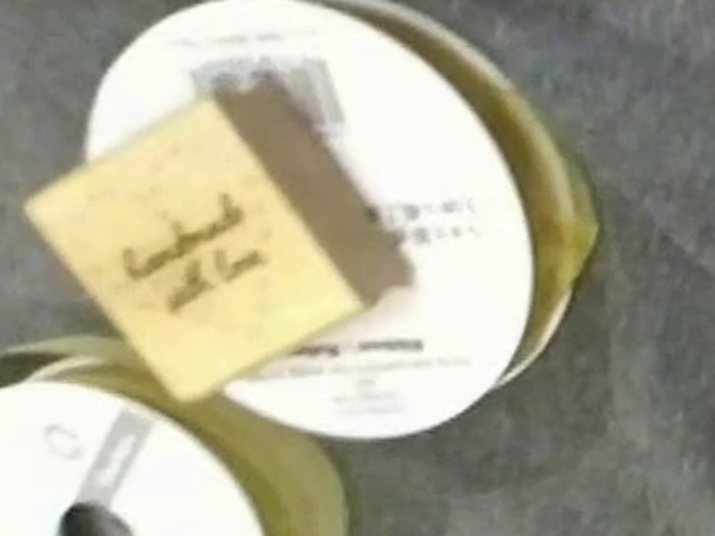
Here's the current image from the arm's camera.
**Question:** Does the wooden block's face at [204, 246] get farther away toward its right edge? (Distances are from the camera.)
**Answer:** no

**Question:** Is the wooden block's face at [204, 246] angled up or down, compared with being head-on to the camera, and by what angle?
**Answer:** down by 10 degrees

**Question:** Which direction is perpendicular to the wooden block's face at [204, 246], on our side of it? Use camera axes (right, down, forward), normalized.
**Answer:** x=-0.60, y=0.14, z=-0.79

